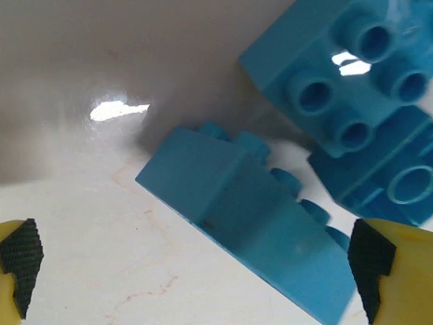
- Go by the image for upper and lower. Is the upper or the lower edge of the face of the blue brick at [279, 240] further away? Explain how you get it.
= Normal (right, down, forward): [0.50, 0.32, -0.80]
Result: The lower edge
